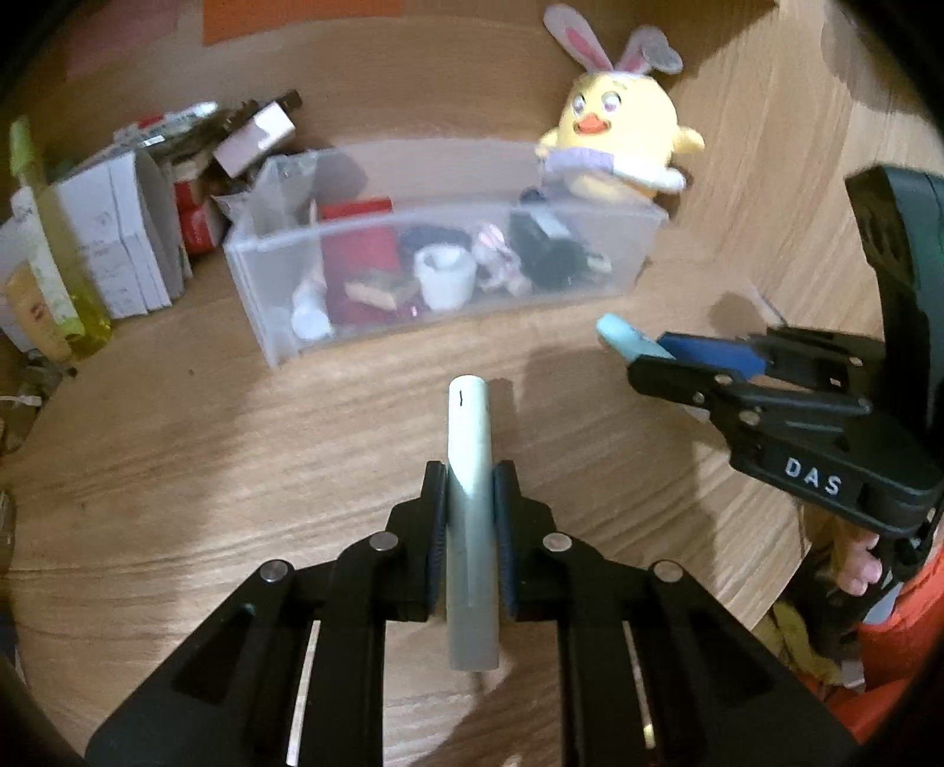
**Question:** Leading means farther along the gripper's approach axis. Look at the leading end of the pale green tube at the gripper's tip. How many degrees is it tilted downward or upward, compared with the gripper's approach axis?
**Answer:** 43 degrees upward

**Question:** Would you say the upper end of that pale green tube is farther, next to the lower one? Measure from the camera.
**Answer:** Yes

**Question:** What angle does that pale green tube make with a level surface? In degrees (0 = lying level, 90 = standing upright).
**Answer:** 9 degrees

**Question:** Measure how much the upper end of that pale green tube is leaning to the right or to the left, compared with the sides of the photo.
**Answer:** 2 degrees to the left

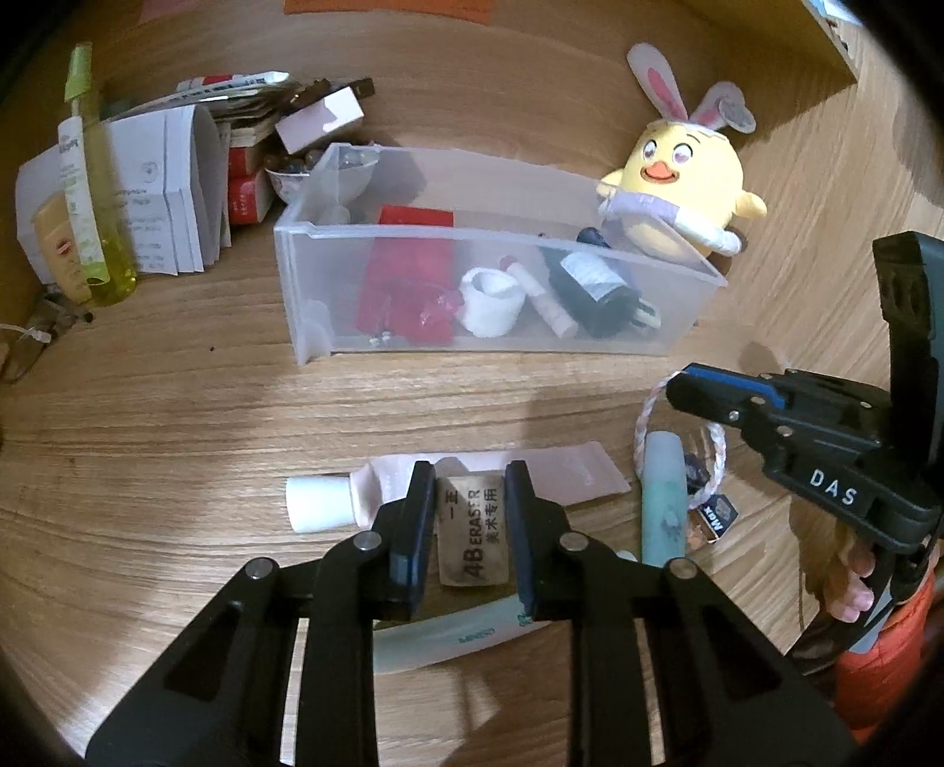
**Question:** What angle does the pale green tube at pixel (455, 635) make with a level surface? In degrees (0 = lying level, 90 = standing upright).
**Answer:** 3 degrees

